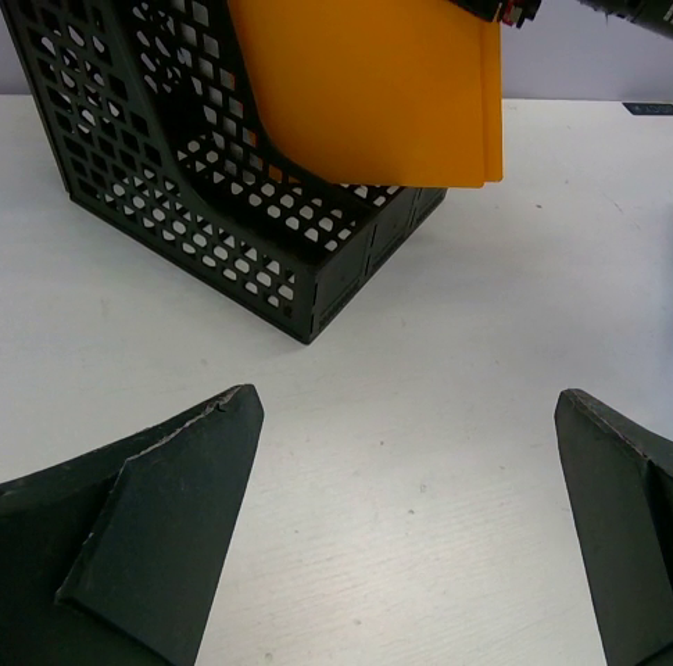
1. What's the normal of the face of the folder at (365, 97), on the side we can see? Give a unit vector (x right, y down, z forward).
x=-0.34, y=0.63, z=-0.70
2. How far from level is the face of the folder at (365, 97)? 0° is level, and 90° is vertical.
81°.
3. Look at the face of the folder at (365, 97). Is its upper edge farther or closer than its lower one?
Closer.
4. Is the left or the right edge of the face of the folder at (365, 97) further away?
Left.
